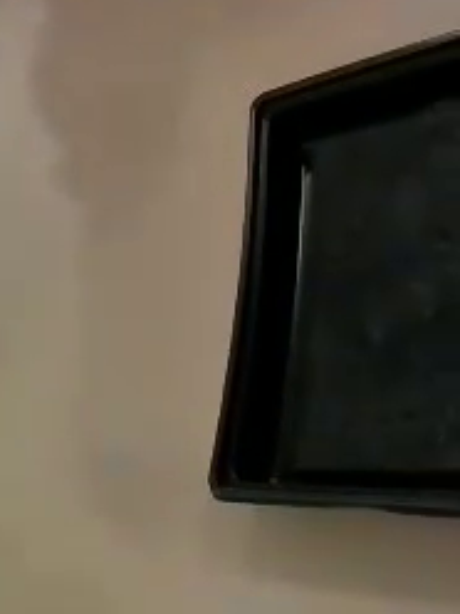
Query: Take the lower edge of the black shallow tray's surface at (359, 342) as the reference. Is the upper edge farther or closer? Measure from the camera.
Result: farther
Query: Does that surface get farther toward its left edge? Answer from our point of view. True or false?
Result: true
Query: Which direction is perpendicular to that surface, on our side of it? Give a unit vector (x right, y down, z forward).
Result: (-0.63, -0.39, -0.67)
